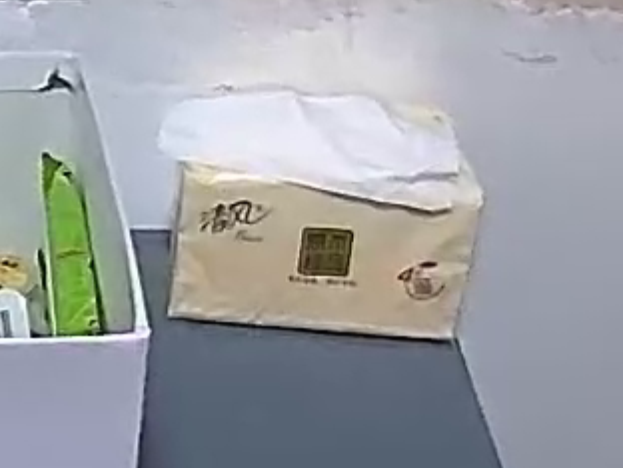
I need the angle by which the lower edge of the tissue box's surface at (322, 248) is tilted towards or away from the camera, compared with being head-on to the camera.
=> 32 degrees away
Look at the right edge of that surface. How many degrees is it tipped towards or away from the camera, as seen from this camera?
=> 5 degrees away
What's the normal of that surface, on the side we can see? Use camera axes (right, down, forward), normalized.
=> x=0.07, y=0.52, z=-0.85
